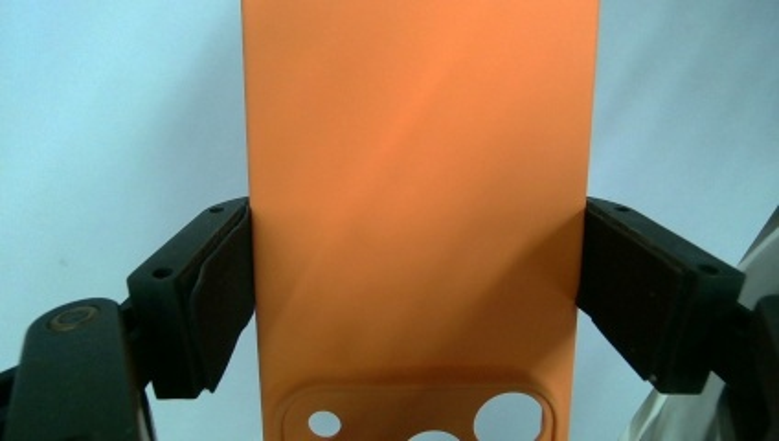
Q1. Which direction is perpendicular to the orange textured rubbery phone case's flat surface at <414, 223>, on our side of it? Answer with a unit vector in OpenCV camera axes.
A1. (0.03, 0.13, -0.99)

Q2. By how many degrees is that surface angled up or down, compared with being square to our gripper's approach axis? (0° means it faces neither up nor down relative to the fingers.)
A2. up by 11°

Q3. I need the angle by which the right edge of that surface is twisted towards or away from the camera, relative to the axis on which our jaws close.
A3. away by 2°

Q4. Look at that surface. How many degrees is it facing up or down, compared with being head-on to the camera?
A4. down by 8°

